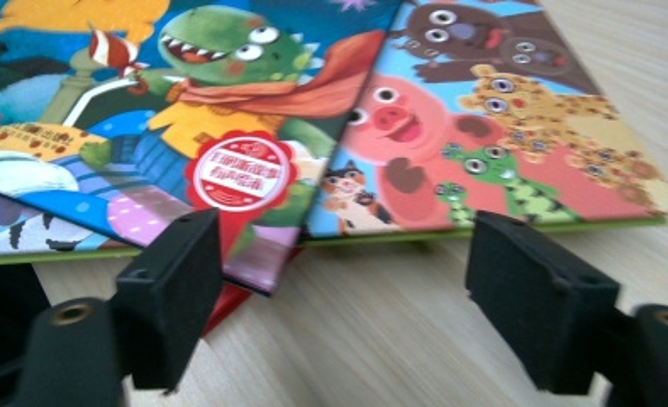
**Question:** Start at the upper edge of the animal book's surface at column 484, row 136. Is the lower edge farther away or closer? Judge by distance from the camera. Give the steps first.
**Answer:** Normal (right, down, forward): [0.06, -0.53, -0.85]
Result: closer

